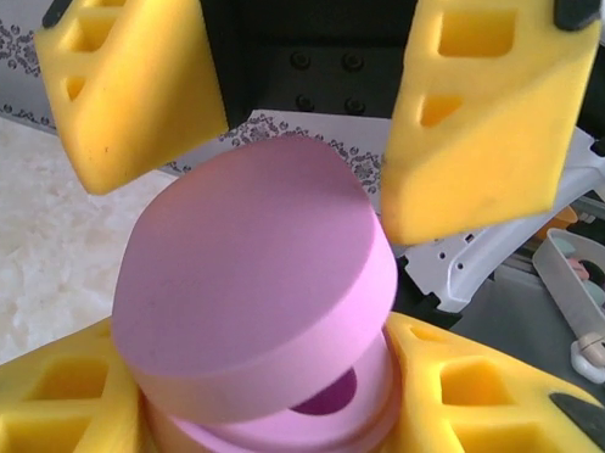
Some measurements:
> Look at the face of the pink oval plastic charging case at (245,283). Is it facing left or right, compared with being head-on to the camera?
Left
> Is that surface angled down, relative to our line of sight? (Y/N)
N
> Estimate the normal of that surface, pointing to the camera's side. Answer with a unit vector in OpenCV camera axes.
(-0.26, -0.69, -0.67)
